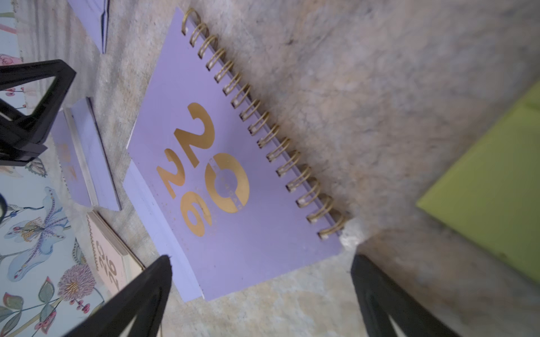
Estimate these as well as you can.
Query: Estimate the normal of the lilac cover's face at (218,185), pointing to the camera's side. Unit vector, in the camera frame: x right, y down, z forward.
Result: [-0.52, 0.28, -0.81]
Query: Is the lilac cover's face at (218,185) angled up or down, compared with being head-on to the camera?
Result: Down
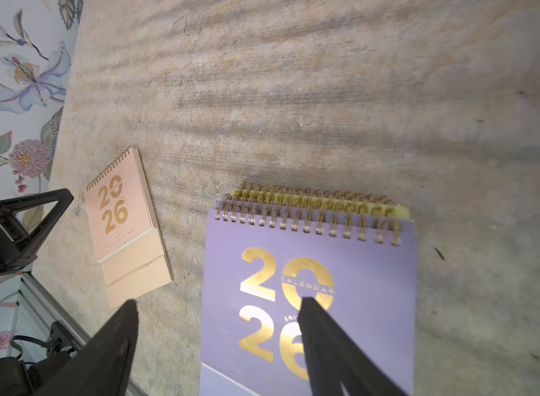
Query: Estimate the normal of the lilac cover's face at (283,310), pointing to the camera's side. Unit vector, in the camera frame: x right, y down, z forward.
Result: [-0.31, -0.02, -0.95]
